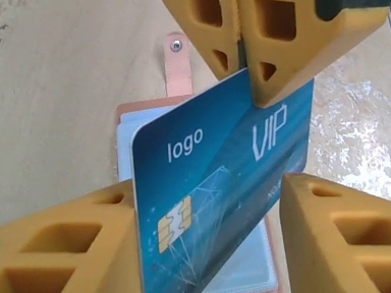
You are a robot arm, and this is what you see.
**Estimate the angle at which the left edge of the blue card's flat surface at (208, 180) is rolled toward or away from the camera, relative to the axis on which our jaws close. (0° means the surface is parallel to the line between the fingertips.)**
53 degrees toward.

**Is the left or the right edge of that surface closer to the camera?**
Left.

